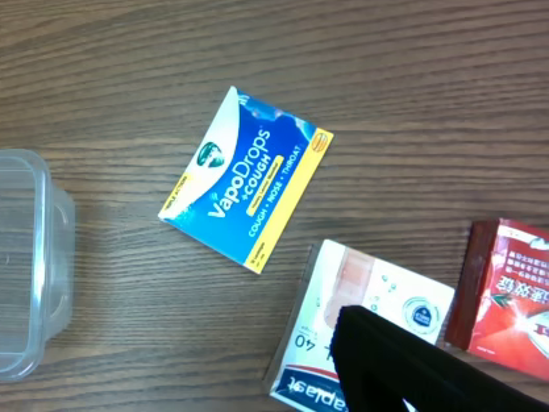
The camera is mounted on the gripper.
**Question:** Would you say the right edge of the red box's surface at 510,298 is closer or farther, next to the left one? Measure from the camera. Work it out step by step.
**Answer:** Normal (right, down, forward): x=0.17, y=-0.13, z=-0.98
Result: Farther

